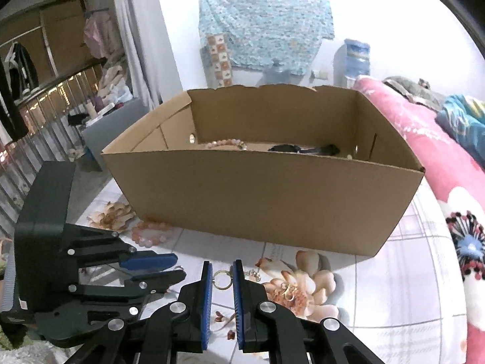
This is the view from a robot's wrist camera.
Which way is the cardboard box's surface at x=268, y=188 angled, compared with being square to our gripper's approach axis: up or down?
down
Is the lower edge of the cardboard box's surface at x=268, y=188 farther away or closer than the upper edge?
farther away
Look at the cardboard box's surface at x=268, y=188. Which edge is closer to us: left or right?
right
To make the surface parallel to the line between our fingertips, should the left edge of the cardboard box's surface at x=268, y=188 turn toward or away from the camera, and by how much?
turn it toward the camera by 18°
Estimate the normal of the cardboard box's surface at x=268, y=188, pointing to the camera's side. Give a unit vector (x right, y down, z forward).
[-0.25, 0.67, -0.70]
